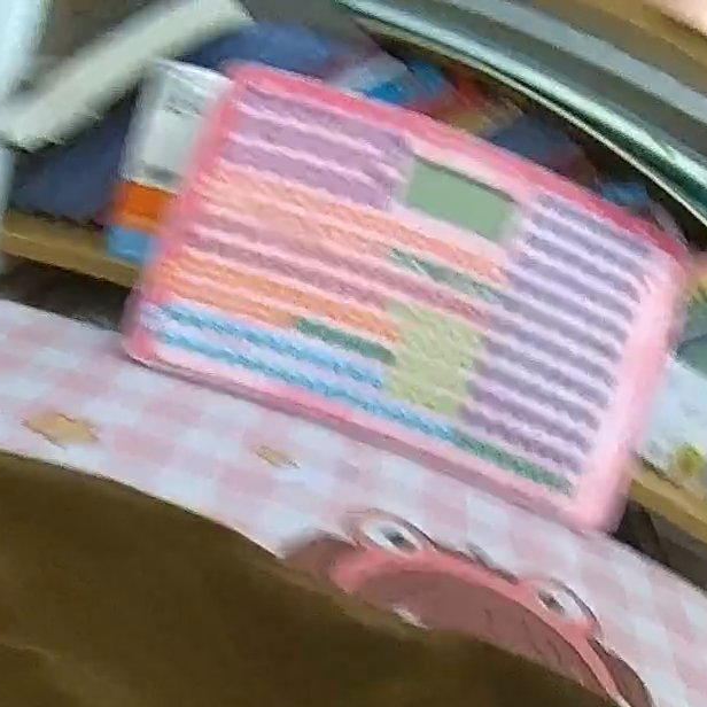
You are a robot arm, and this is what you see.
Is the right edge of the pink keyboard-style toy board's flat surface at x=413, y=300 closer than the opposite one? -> No.
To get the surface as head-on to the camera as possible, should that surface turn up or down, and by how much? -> Turn it down by 12°.
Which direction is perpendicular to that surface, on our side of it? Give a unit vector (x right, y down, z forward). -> [0.13, -0.14, -0.98]
